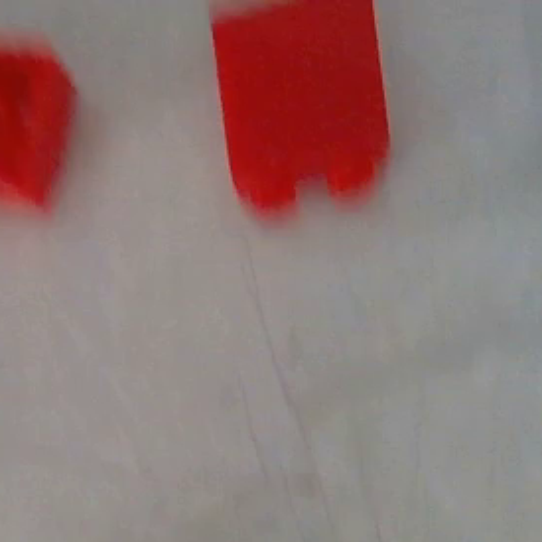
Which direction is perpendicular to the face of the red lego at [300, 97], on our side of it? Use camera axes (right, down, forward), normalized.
x=-0.04, y=-0.13, z=-0.99

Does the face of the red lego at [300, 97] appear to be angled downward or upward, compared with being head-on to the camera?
Upward.

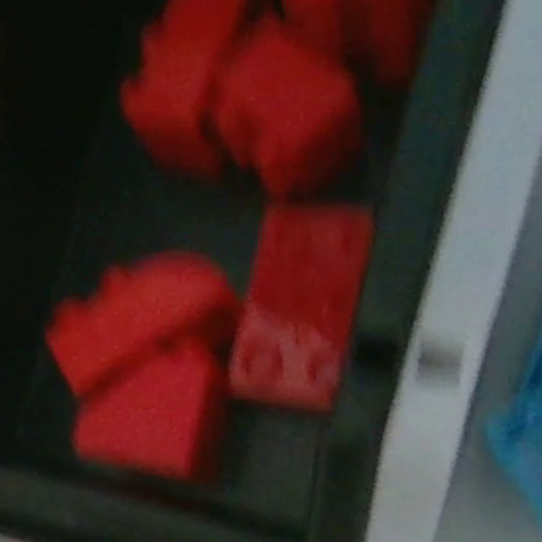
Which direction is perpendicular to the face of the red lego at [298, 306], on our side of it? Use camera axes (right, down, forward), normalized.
x=-0.20, y=-0.32, z=-0.93

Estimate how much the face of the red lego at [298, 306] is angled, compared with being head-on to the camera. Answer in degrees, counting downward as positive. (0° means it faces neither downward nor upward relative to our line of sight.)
-17

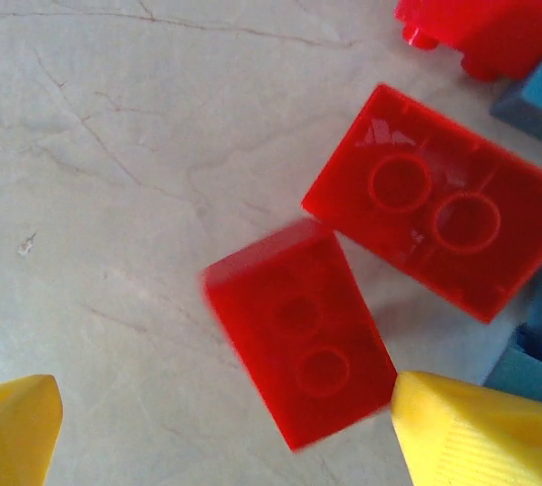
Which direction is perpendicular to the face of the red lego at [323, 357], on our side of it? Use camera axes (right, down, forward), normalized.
x=-0.03, y=0.11, z=-0.99

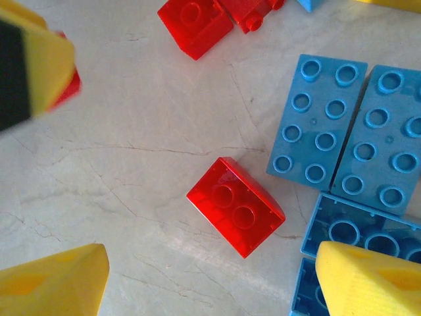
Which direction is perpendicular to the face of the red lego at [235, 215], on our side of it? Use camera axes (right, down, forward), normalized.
x=-0.28, y=-0.08, z=-0.96

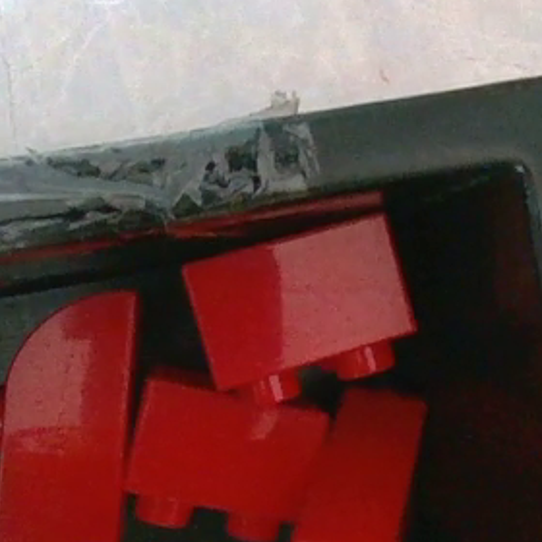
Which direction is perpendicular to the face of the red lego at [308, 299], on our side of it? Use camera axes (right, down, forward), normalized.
x=0.09, y=0.03, z=-1.00

